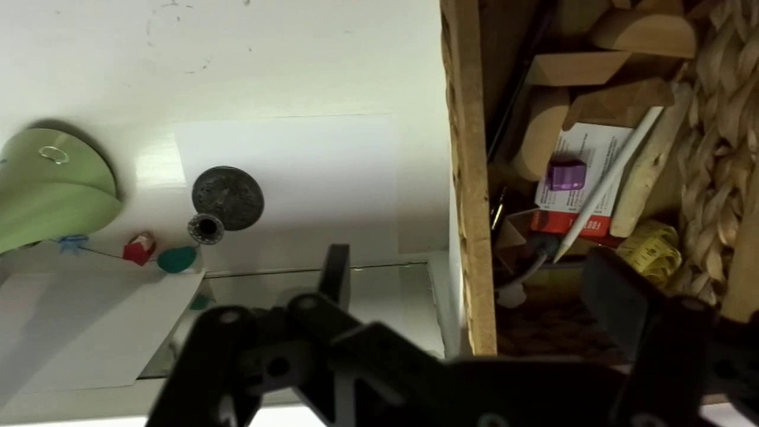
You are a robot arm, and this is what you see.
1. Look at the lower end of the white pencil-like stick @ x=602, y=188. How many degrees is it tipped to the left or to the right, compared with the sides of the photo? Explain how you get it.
Ends: lower x=553, y=262; upper x=657, y=105
Result: left by 34°
